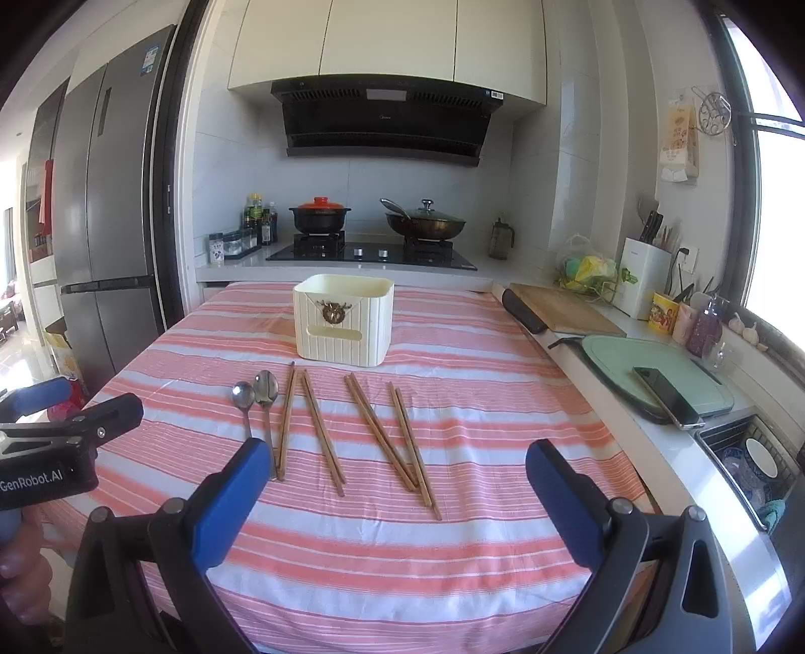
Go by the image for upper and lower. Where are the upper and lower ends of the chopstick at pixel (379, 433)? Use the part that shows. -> (347, 374) and (413, 491)
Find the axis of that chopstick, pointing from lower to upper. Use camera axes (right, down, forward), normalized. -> [-0.42, -0.39, 0.82]
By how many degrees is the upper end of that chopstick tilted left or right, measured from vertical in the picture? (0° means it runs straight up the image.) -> 30 deg left
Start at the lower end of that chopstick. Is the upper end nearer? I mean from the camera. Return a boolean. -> false
